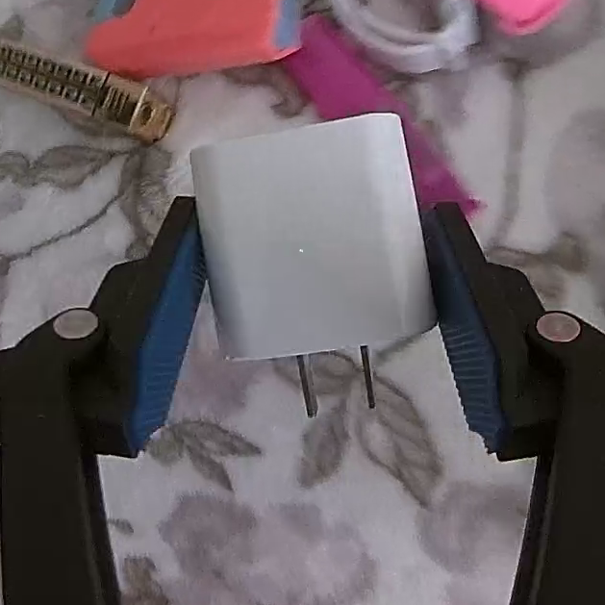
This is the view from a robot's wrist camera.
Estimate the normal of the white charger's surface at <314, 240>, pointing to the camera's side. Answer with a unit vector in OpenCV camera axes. (-0.08, 0.19, -0.98)
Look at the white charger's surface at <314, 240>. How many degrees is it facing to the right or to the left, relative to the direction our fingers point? 5° left
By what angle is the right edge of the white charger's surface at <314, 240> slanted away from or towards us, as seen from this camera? 3° towards
